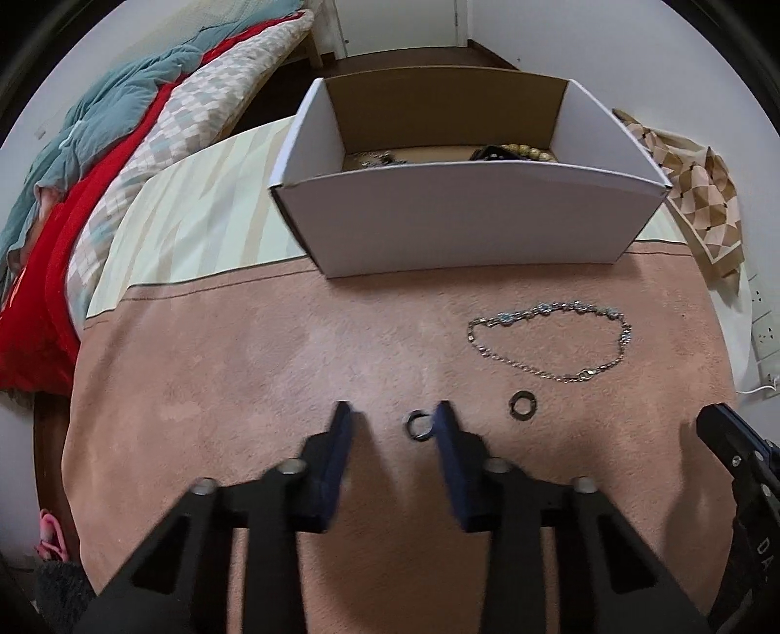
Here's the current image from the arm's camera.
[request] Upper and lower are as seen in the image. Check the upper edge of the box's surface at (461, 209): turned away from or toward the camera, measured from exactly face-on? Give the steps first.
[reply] Normal (right, down, forward): x=0.04, y=0.92, z=-0.39
Result: Toward the camera
